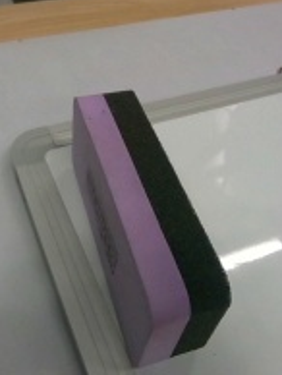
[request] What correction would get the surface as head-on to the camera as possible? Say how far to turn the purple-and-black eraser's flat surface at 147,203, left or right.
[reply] Turn it 7 degrees left.
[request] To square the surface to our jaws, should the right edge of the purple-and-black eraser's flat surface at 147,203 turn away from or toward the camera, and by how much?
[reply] Turn it 2 degrees toward the camera.
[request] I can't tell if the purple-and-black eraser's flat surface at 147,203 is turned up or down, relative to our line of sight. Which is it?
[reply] Up.
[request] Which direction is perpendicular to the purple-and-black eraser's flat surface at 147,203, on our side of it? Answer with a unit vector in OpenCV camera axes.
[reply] (0.09, -0.62, -0.78)
